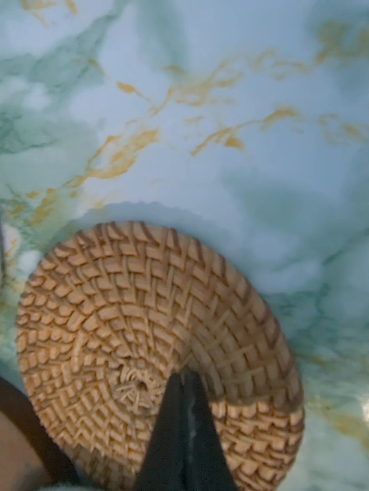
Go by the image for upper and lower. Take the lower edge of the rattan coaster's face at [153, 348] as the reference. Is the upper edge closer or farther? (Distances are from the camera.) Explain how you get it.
Normal (right, down, forward): (-0.23, 0.25, -0.94)
Result: closer

